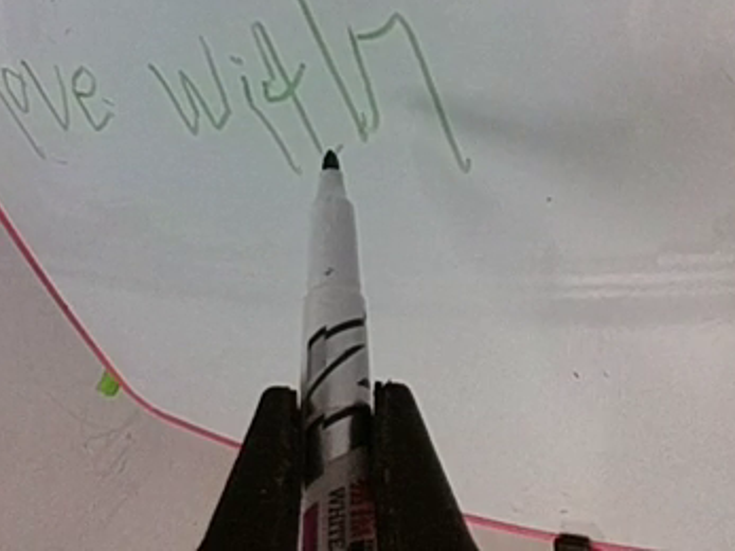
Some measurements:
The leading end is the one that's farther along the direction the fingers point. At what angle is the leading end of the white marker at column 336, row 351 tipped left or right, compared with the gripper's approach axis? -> 1° left
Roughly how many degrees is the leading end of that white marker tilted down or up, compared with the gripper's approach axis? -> 0°
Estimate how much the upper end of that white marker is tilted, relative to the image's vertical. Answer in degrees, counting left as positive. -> 1
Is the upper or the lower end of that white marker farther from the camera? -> the upper end
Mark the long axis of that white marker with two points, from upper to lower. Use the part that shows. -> column 332, row 151 and column 340, row 550
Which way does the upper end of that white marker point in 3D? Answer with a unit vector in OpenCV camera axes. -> x=-0.05, y=-0.70, z=0.71
